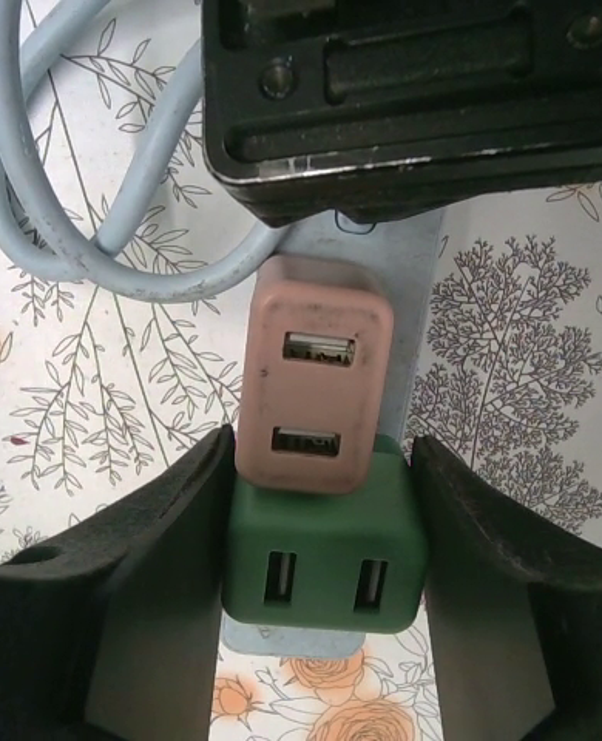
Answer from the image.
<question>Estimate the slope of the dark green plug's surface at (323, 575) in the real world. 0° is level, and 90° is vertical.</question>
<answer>1°</answer>
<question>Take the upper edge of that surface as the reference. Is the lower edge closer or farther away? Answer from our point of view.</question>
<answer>farther away</answer>
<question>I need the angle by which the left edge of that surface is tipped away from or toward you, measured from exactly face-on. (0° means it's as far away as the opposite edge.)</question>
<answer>2° toward</answer>
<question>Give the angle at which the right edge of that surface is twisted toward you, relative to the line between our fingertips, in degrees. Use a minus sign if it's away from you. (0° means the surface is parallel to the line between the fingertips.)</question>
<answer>-3</answer>
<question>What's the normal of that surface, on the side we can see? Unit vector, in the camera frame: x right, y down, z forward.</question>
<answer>x=0.00, y=0.30, z=-0.95</answer>
